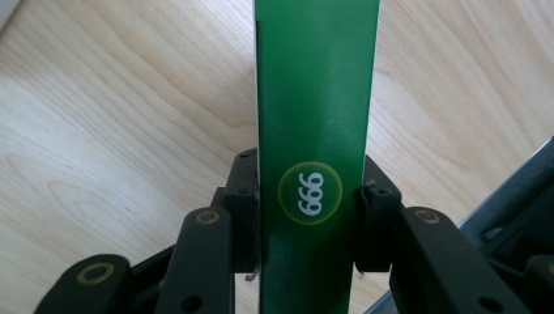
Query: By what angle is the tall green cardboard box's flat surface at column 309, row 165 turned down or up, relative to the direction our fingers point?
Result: 4° up
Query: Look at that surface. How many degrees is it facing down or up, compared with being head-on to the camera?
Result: 16° down
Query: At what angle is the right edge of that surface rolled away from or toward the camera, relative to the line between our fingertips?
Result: 0°
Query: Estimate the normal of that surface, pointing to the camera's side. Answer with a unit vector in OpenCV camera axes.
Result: (0.01, 0.25, -0.97)
